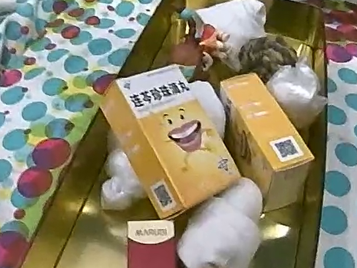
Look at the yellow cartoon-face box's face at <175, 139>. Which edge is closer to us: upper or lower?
Lower.
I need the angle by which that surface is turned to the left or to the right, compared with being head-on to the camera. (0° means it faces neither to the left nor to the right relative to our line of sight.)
Right by 33 degrees.
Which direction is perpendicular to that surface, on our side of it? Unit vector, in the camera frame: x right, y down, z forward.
[0.51, -0.40, -0.76]
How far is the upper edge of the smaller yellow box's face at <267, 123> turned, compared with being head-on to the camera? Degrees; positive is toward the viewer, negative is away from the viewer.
-42
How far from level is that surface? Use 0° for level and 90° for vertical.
3 degrees.
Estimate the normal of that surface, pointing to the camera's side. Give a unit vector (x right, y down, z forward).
[-0.05, -0.64, -0.77]
